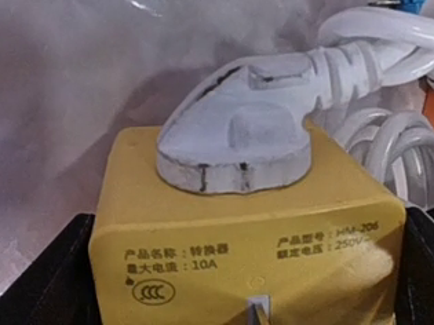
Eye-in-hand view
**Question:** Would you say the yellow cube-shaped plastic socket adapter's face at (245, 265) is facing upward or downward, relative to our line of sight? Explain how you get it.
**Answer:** Normal (right, down, forward): (0.11, 0.34, -0.93)
Result: Downward

